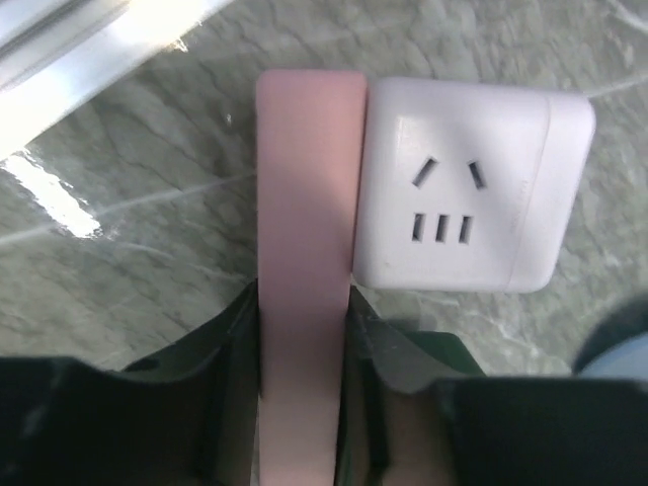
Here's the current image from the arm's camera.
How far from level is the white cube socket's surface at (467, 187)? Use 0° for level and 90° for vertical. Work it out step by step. Normal (right, down, forward): [0.04, 0.36, -0.93]
Up: [0.30, 0.34, -0.89]
Result: 15 deg
